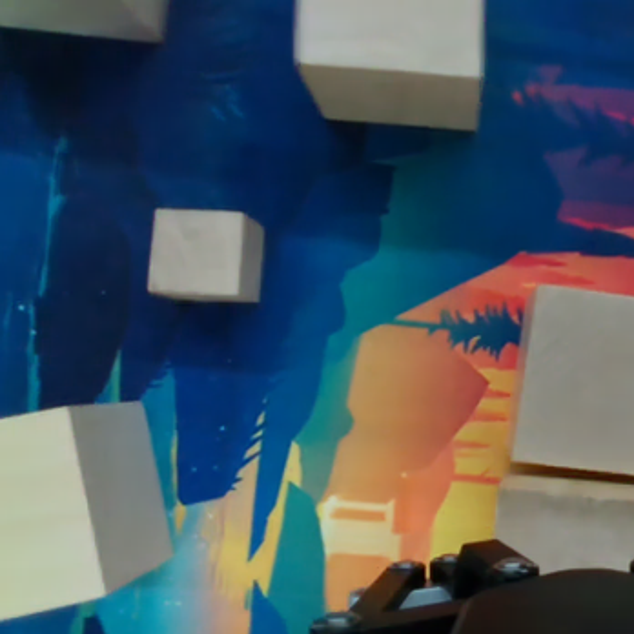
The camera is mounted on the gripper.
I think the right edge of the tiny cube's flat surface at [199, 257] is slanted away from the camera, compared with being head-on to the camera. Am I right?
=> No.
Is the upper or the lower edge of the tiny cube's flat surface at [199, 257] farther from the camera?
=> Upper.
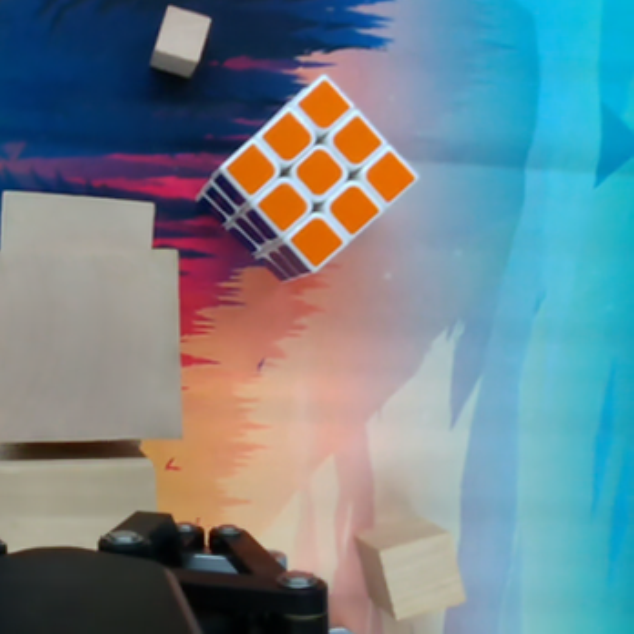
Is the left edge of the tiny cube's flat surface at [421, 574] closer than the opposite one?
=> Yes.
